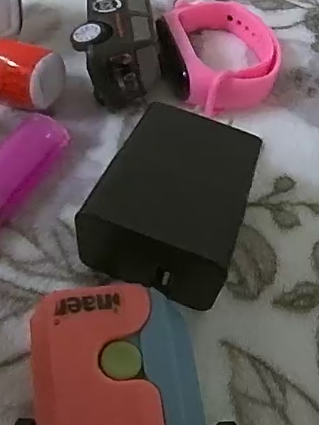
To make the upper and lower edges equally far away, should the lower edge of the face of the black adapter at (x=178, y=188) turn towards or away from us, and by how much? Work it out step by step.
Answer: Normal (right, down, forward): [0.09, -0.57, -0.82]
Result: Turn it 38 degrees away from us.
